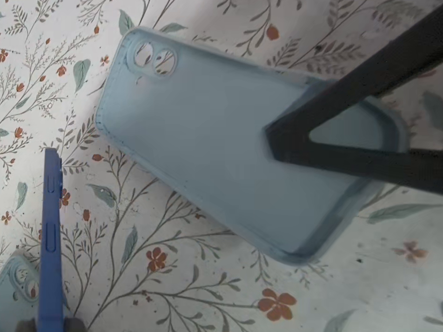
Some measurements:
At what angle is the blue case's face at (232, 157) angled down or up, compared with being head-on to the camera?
down by 6°
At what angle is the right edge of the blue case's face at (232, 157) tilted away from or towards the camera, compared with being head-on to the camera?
towards by 22°
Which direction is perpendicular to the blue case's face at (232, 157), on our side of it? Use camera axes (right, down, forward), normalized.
(-0.40, 0.11, -0.91)
